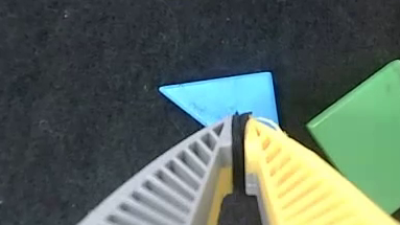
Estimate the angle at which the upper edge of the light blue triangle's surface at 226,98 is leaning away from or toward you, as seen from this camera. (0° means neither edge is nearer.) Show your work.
Normal (right, down, forward): (-0.23, 0.03, -0.97)
Result: 0 deg
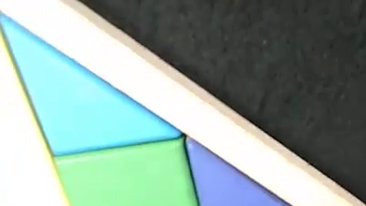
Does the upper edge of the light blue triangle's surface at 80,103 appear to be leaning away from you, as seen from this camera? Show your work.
Normal (right, down, forward): (-0.25, 0.19, -0.95)
Result: No
